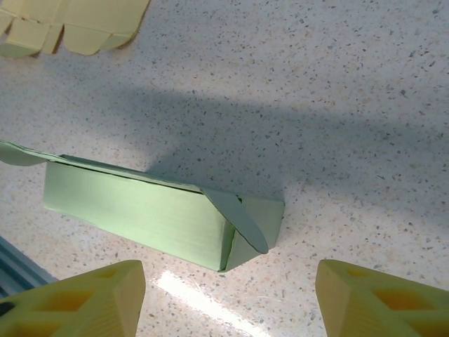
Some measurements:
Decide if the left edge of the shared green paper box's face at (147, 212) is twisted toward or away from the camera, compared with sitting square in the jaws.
away
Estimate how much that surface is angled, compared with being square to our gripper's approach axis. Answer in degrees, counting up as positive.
27
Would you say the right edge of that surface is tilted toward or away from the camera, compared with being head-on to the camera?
toward
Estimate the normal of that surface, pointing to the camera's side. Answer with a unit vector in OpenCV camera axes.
(-0.41, -0.01, -0.91)
